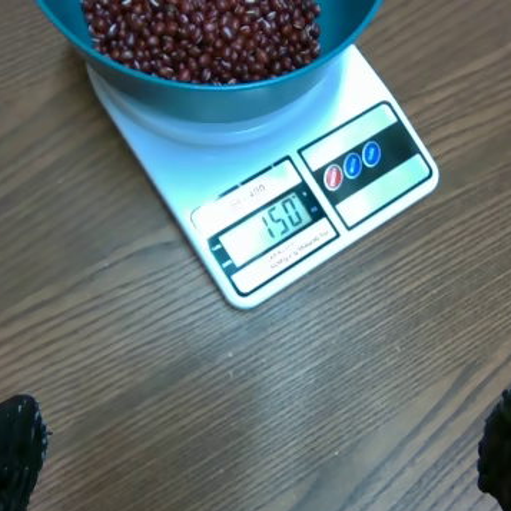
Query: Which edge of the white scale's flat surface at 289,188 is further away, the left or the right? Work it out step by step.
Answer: Normal (right, down, forward): x=0.12, y=-0.14, z=-0.98
Result: Right
